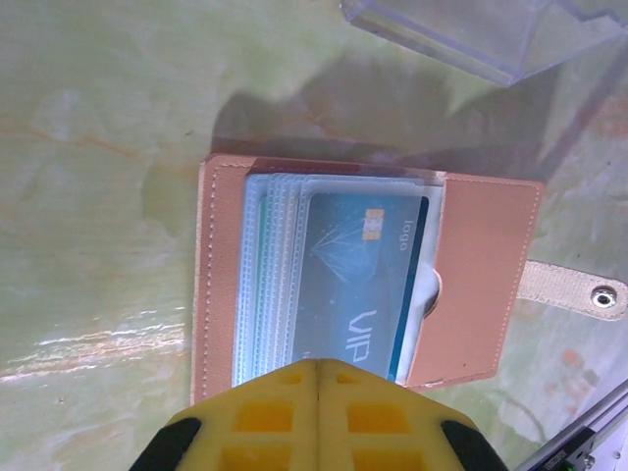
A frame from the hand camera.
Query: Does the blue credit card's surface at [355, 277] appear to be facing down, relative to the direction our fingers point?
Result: no
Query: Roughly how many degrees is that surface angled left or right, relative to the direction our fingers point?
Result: 35 deg right
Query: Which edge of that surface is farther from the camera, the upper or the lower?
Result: the lower edge
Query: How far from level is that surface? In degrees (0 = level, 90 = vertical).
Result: 2 deg
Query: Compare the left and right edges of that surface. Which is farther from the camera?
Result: the right edge
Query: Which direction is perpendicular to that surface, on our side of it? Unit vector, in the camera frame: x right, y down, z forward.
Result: (0.55, 0.26, -0.80)
